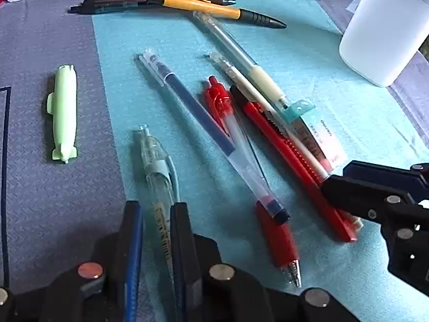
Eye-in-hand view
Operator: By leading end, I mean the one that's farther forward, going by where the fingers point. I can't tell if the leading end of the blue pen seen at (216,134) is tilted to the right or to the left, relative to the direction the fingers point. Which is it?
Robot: left
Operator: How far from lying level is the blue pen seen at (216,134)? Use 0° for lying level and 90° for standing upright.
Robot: 4°
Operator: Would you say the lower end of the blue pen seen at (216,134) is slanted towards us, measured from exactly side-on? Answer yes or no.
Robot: yes
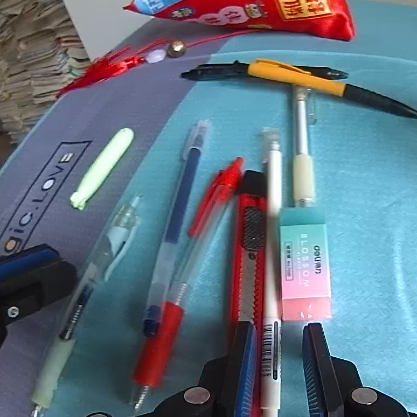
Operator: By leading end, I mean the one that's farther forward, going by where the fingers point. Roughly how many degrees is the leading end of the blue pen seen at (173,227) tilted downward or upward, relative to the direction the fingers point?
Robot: 41° up
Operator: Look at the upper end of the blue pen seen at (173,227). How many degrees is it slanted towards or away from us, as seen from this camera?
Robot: 40° away
